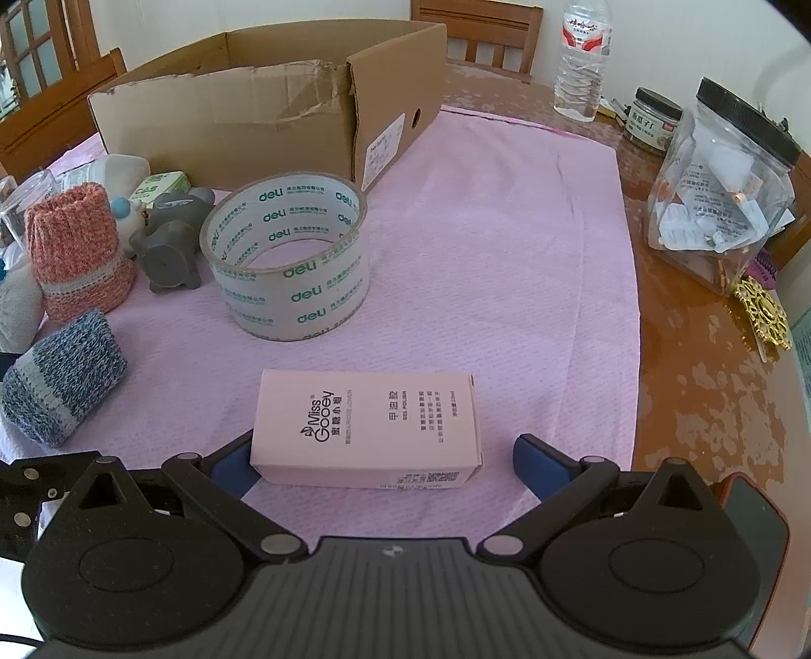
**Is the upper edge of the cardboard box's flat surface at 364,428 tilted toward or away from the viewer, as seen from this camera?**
away

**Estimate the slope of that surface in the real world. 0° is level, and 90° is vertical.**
0 degrees

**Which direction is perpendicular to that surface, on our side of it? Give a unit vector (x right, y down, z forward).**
[0.05, -0.59, -0.81]

